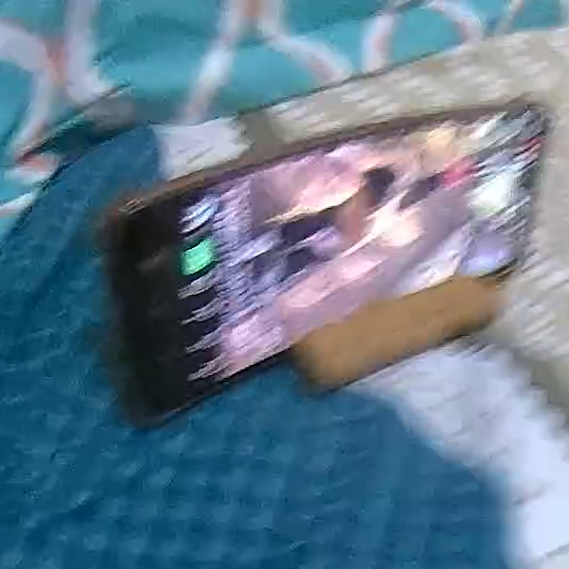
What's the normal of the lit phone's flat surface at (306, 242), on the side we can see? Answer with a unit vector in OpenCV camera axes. x=0.47, y=0.26, z=-0.84
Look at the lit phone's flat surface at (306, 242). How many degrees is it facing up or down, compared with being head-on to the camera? 15 degrees down
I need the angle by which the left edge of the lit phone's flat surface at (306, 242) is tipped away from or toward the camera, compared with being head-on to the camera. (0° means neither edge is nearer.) 30 degrees toward
